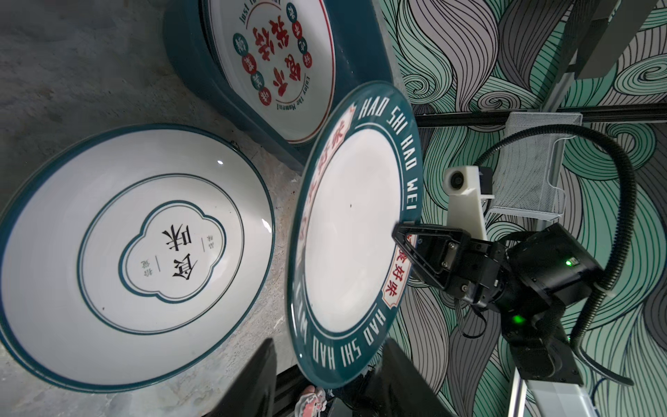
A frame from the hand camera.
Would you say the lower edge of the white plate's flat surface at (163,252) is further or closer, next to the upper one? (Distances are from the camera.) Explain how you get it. Normal (right, down, forward): (0.85, 0.14, -0.50)
Result: further
